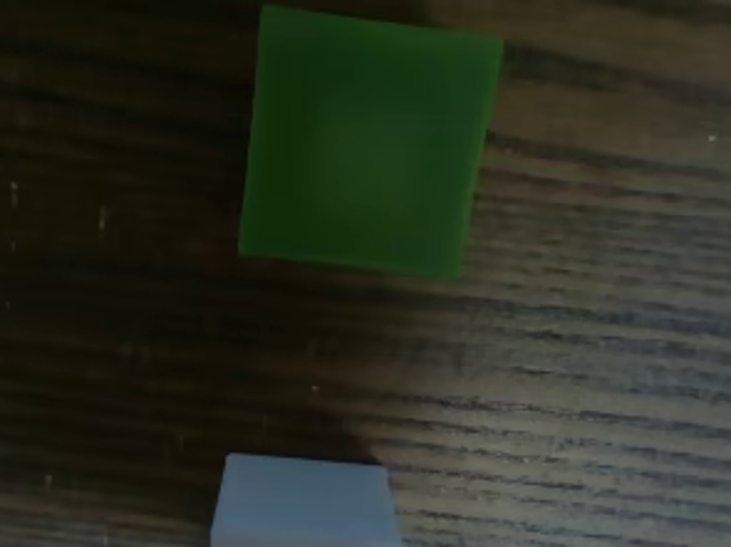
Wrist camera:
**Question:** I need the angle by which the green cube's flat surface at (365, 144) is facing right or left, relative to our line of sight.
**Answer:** 4° right

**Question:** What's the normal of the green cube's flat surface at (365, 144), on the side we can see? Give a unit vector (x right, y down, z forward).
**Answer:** x=0.06, y=0.17, z=-0.98

